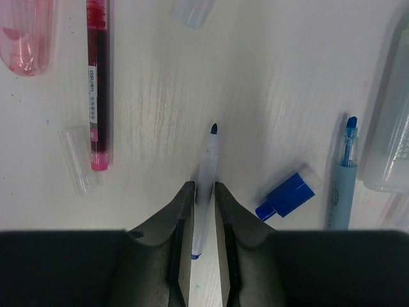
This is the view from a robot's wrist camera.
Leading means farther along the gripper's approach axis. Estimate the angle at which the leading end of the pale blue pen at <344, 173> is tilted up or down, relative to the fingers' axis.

up by 54 degrees

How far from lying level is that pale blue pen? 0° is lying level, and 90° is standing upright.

5 degrees

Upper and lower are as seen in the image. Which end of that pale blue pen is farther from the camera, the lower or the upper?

the lower end

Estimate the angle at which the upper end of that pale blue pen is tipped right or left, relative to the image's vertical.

right by 8 degrees

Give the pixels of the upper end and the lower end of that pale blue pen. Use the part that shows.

<352, 116> and <336, 230>

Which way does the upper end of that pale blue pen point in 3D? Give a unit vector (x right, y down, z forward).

x=0.00, y=-0.98, z=-0.22

